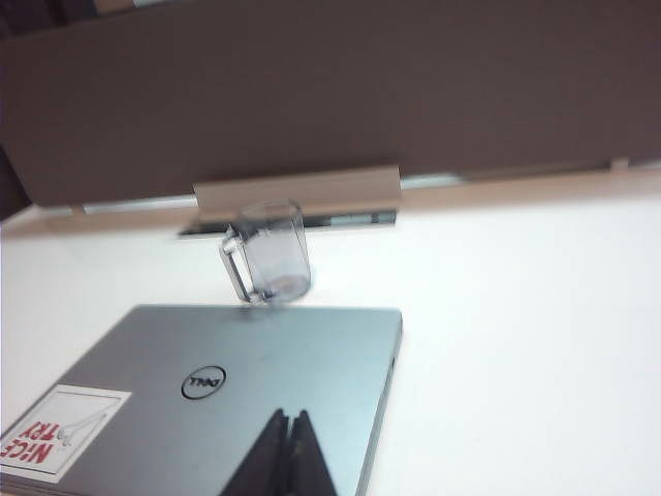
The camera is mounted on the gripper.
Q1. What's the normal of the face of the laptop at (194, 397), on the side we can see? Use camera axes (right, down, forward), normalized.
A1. (-0.18, -0.87, -0.47)

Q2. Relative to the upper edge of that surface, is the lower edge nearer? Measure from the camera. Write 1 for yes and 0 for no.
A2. 1

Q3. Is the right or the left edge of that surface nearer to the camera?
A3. Right.

